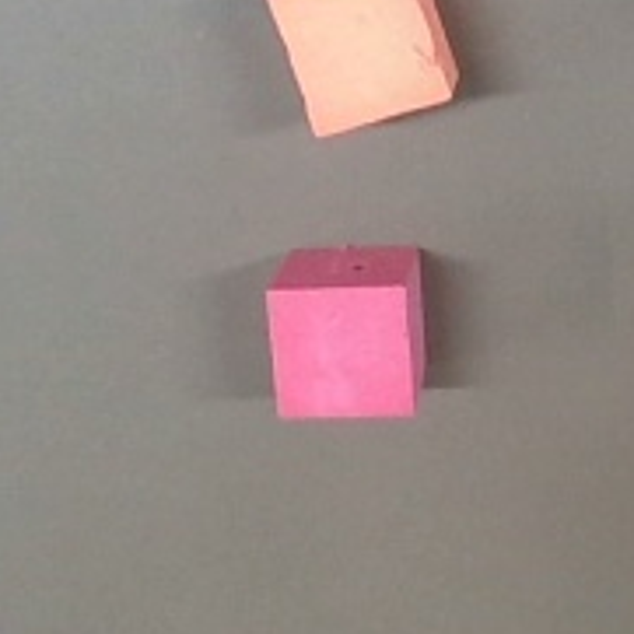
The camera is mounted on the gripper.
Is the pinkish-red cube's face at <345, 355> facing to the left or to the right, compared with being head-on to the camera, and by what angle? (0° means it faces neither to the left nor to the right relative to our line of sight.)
10° left

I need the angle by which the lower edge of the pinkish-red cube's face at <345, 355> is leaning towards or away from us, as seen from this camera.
20° away

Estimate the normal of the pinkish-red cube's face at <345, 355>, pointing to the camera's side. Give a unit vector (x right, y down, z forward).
[-0.18, 0.32, -0.93]

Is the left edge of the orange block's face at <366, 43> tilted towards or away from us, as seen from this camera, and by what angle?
8° away

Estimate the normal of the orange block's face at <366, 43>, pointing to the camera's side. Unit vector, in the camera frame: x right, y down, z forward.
[-0.16, 0.30, -0.94]

